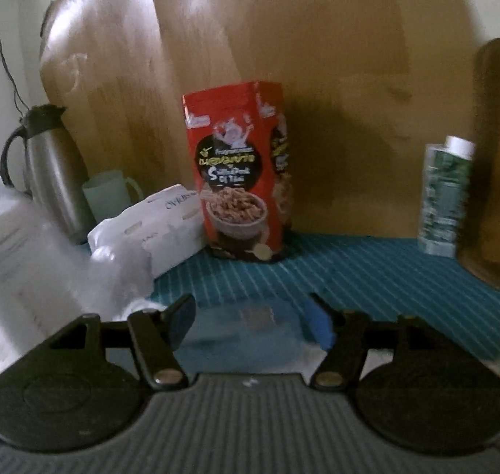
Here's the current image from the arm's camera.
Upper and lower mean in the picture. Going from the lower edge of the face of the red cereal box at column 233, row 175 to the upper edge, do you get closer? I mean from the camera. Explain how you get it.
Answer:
Normal (right, down, forward): [-0.33, 0.46, -0.82]
Result: yes
